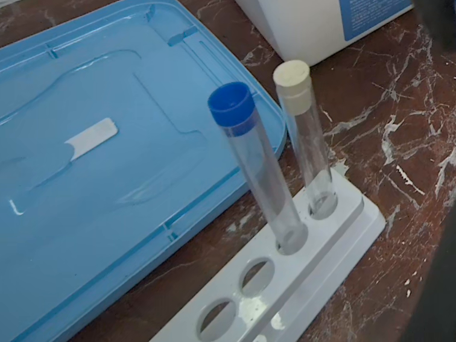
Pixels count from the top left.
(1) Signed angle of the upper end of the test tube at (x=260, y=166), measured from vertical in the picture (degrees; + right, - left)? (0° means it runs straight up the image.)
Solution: -23
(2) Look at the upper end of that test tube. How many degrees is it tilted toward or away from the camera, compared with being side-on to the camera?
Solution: Toward the camera by 52 deg
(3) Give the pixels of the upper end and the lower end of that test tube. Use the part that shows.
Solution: (x=225, y=84) and (x=296, y=251)
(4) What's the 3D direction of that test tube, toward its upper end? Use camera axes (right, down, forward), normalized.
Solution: x=-0.32, y=-0.58, z=-0.75
